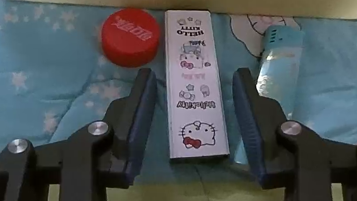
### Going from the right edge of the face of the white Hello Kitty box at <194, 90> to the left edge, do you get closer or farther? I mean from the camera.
Closer.

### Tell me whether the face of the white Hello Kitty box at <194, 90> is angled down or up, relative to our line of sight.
Up.

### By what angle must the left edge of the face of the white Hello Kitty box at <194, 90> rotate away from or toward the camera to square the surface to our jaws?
Turn it away from the camera by 7 degrees.

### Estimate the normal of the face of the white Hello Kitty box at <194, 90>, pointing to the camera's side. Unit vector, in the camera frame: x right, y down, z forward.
[0.08, -0.35, -0.93]

